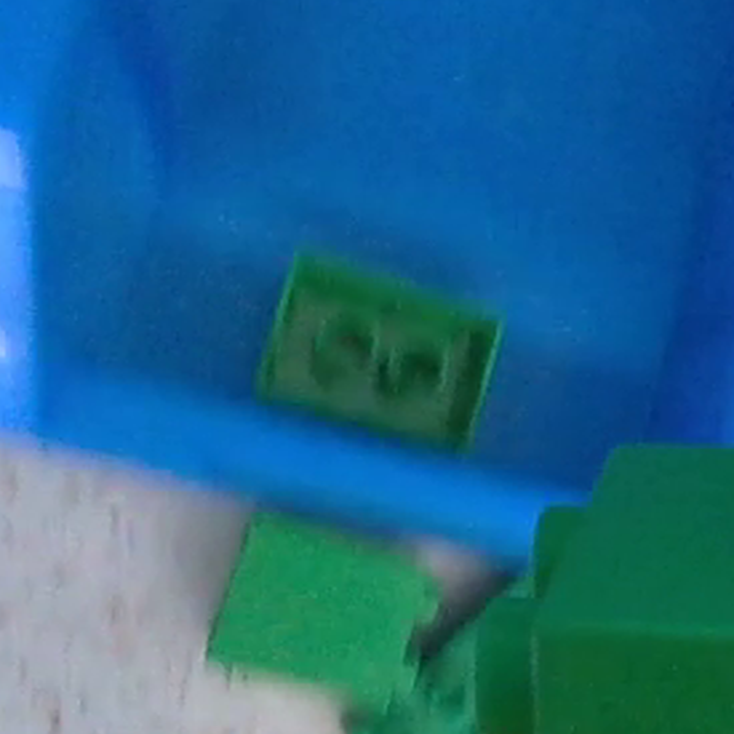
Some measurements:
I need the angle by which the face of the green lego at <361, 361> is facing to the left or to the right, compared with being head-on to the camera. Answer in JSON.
{"direction": "left", "degrees": 1}

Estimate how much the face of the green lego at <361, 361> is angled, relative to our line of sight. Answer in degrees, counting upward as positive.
-2

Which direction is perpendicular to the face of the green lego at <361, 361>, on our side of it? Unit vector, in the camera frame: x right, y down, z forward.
(-0.02, 0.05, -1.00)

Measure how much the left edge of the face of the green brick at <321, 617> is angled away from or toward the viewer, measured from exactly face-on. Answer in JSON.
{"direction": "toward", "degrees": 3}

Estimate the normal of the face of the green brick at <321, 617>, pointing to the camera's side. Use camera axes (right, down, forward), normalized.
(0.10, -0.08, -0.99)

